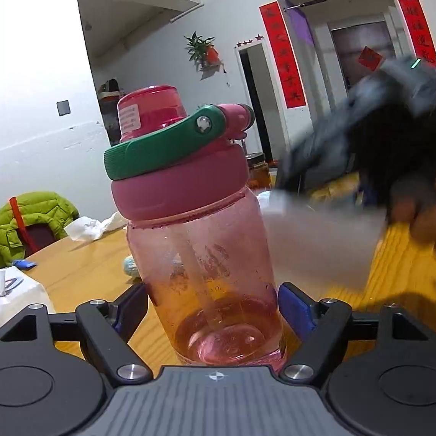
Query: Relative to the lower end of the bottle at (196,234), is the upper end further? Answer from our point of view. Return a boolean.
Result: False
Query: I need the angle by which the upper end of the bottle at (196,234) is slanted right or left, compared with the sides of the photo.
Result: Left by 16 degrees.
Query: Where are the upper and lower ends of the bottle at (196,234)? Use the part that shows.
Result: (157,85) and (240,382)
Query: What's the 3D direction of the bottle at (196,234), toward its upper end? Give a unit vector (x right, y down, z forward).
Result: x=-0.23, y=-0.93, z=-0.27
